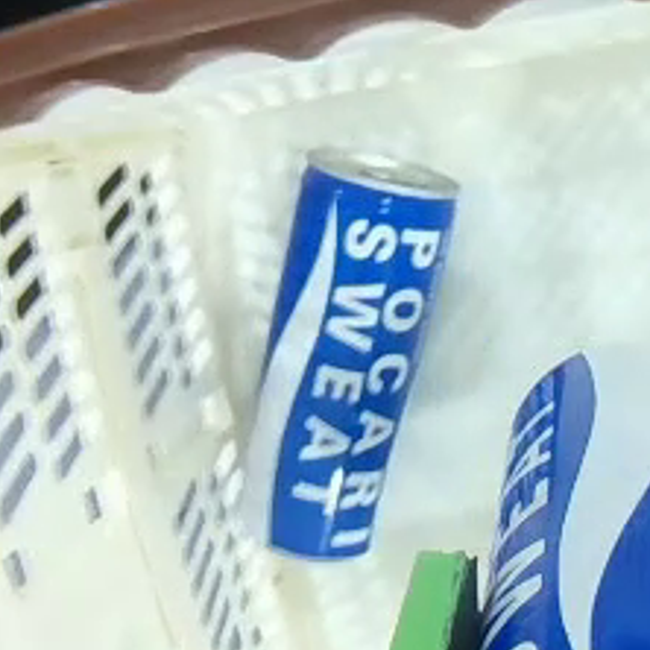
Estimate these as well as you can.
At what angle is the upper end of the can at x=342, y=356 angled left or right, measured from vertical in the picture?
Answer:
13° right
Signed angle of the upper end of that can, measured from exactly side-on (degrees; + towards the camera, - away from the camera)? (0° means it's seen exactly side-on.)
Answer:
16
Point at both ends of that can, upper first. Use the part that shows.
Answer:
x=389, y=158 and x=300, y=556
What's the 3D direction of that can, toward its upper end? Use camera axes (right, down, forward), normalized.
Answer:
x=0.21, y=-0.95, z=-0.25
